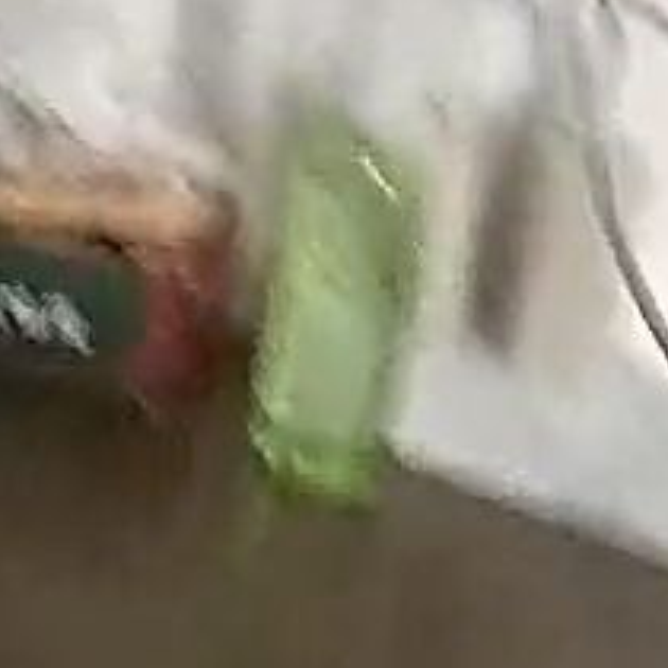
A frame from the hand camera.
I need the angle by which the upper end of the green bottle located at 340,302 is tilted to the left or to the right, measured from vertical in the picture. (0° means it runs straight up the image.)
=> Right by 6 deg.
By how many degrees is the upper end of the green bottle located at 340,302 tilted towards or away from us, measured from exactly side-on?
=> Towards by 3 deg.
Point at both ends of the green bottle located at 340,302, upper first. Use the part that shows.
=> 357,107 and 317,498
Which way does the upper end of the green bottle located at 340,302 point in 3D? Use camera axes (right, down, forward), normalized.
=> [0.17, -0.98, -0.06]
